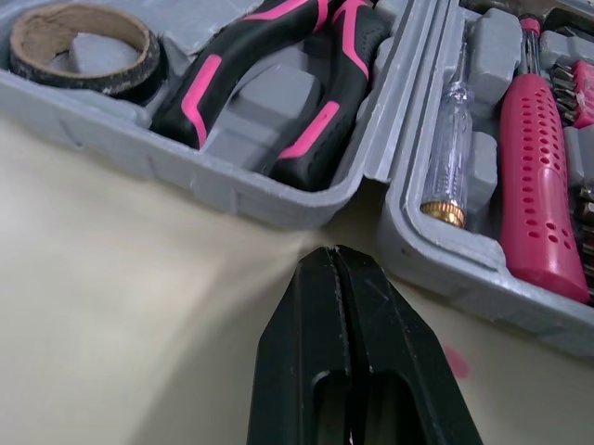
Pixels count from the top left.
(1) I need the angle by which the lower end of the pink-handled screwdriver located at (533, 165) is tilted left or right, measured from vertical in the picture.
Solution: Right by 4 degrees.
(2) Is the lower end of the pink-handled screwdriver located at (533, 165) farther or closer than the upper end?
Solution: Closer.
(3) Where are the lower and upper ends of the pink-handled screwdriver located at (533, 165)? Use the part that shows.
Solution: (542, 301) and (523, 19)
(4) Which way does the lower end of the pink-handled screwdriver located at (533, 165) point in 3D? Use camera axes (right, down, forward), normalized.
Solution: x=-0.32, y=0.77, z=-0.56
